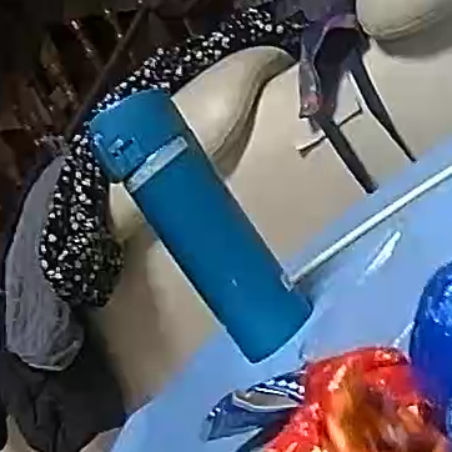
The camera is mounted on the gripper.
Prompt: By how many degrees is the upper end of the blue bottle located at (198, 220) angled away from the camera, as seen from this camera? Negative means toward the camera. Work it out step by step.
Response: Ends: upper (122, 93); lower (283, 344)
Axis, lower to upper (right, down, forward): x=-0.58, y=-0.81, z=-0.11
Result: -5

